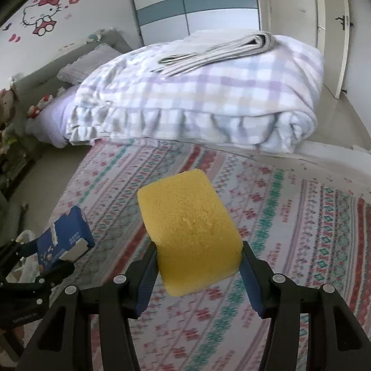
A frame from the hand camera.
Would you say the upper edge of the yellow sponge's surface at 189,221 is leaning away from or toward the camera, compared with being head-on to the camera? Away
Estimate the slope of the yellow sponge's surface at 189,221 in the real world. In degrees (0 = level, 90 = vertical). 4°
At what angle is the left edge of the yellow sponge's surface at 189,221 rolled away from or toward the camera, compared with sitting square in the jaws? 4° away
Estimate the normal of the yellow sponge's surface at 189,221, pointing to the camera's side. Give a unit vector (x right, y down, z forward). [-0.13, -0.58, -0.80]
